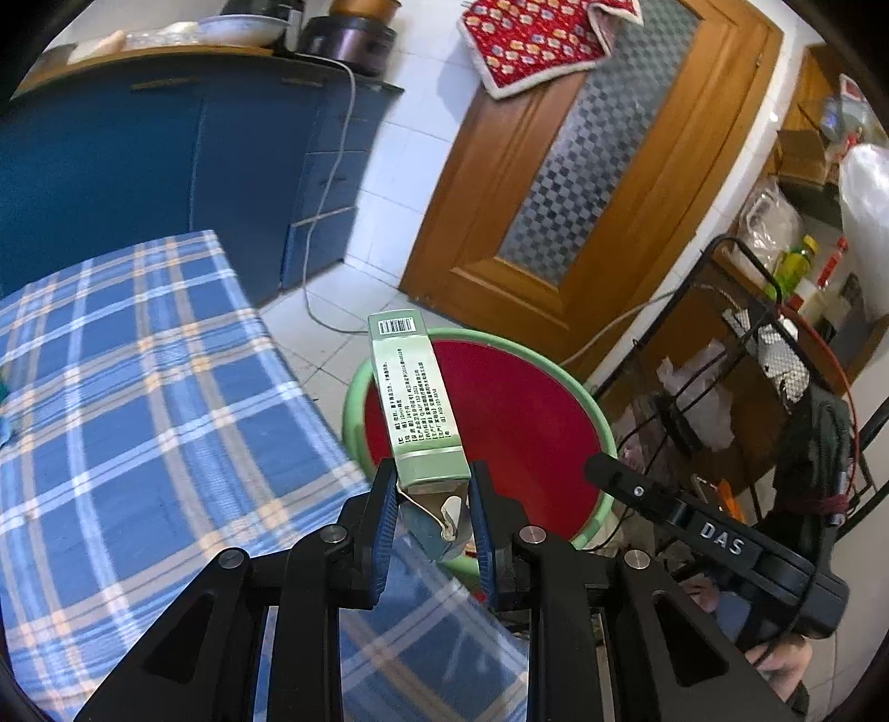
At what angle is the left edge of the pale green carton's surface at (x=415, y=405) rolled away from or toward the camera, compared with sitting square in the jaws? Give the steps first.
Normal (right, down, forward): (0.12, -0.64, -0.76)
Line between the fingertips: (1.00, 0.01, 0.04)
Result: Toward the camera by 5 degrees
